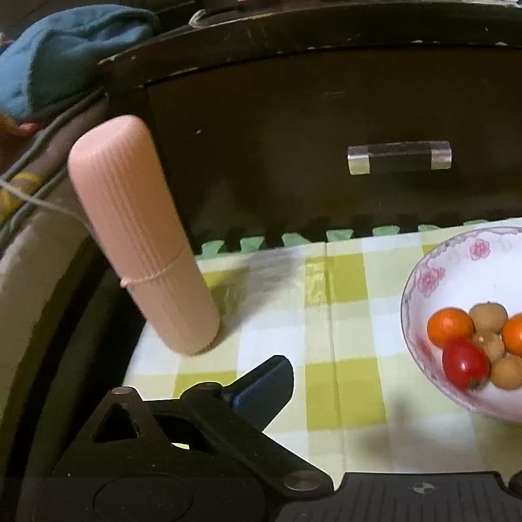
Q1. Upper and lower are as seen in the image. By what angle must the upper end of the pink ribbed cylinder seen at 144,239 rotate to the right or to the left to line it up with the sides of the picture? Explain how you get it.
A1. Ends: upper 102,123; lower 201,350
Result: Turn it right by 23°

